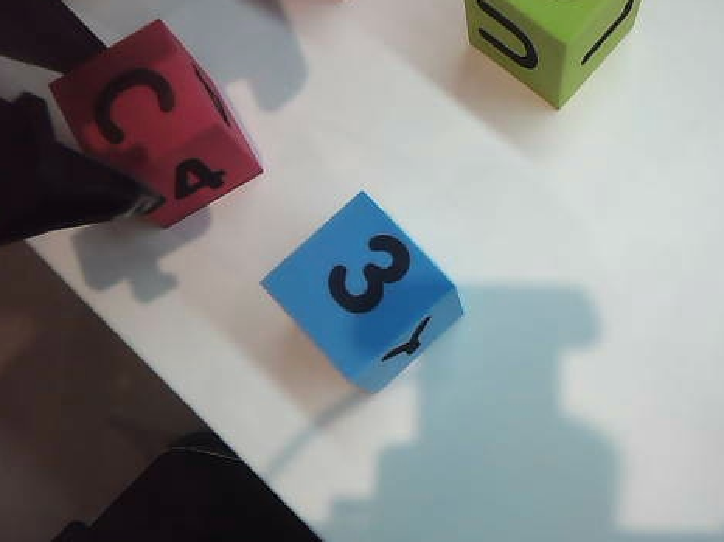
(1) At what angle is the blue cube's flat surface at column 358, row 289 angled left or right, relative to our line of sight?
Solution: 11° left
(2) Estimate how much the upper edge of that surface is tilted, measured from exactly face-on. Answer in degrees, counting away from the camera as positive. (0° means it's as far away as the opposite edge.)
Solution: 13
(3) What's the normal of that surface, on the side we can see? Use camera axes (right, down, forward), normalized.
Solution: x=-0.19, y=-0.24, z=-0.95
